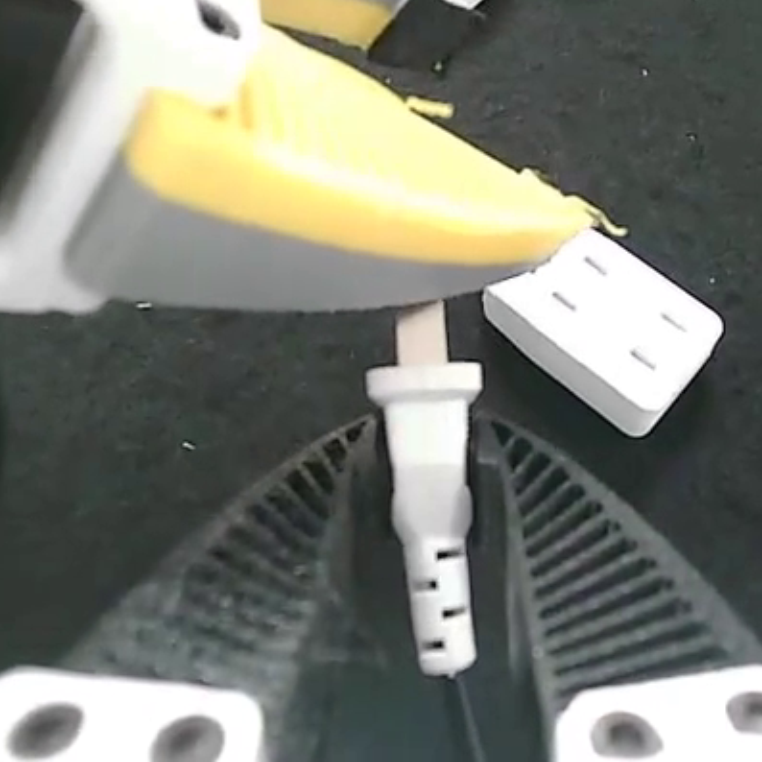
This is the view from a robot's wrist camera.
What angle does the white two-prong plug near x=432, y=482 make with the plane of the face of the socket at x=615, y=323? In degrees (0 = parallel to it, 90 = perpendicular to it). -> 30°
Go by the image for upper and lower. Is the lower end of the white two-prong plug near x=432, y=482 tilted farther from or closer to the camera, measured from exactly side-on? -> Farther
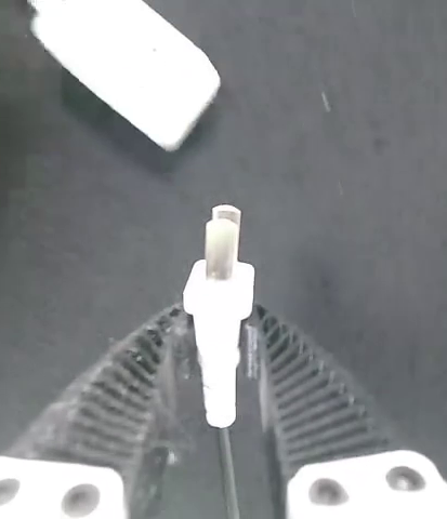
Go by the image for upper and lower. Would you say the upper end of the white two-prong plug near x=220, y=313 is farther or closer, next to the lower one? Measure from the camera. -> Closer
